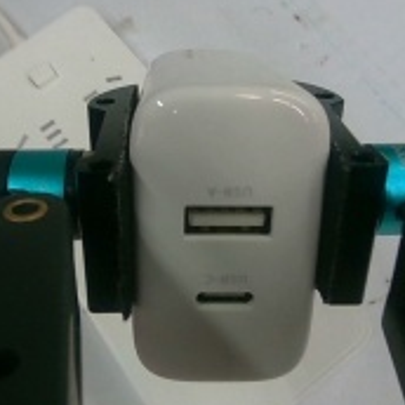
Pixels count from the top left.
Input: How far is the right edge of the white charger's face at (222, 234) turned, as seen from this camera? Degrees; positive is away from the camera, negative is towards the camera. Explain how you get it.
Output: Normal (right, down, forward): (0.04, 0.38, -0.92)
Result: 5
